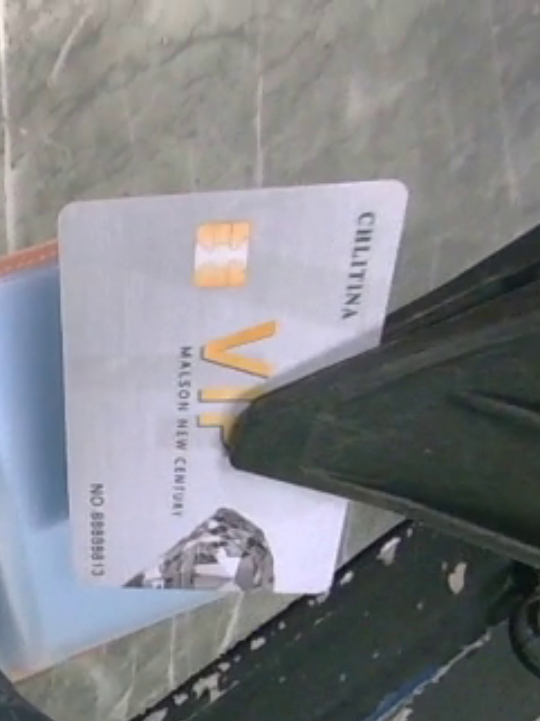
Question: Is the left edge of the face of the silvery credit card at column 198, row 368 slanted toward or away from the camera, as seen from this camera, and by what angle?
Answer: Toward the camera by 9°

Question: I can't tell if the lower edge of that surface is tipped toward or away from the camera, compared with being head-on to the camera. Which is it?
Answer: Away from the camera

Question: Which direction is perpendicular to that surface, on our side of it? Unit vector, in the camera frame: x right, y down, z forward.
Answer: (0.20, 0.43, -0.88)

